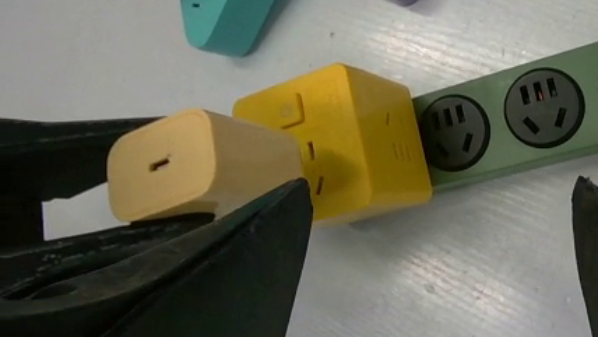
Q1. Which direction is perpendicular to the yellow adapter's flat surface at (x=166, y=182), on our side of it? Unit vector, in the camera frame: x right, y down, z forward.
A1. [-0.58, -0.05, -0.81]

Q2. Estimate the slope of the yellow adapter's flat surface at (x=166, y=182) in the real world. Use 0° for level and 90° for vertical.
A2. 1°

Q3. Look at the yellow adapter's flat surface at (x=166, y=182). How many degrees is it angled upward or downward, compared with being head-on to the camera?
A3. Up by 3°

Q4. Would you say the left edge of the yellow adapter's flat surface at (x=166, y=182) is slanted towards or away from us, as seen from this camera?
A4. Away

